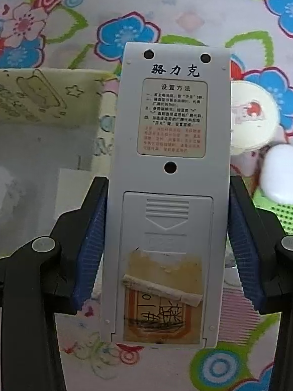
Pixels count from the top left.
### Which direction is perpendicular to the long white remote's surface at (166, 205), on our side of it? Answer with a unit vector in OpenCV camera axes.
(-0.08, -0.03, -1.00)

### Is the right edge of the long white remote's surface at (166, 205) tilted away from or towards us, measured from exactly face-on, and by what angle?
1° towards

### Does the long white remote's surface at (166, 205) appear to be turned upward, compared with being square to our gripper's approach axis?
yes

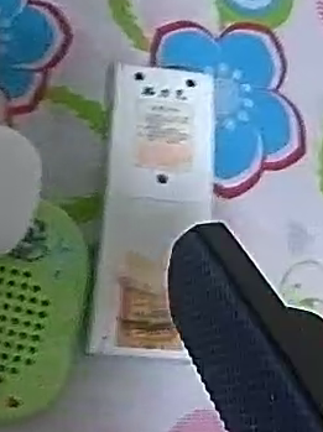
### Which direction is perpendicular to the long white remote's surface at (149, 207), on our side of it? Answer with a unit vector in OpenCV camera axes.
(0.24, -0.29, -0.93)

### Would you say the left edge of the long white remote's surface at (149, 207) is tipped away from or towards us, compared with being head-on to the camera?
towards

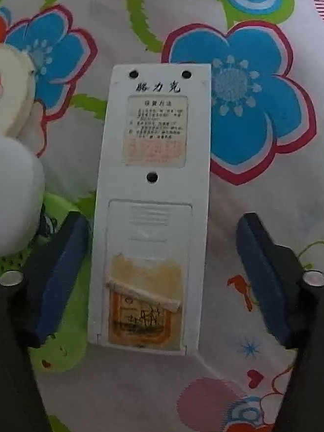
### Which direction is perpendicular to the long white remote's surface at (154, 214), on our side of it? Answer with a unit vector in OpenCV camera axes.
(-0.13, -0.05, -0.99)

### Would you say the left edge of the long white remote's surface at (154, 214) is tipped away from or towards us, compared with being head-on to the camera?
away

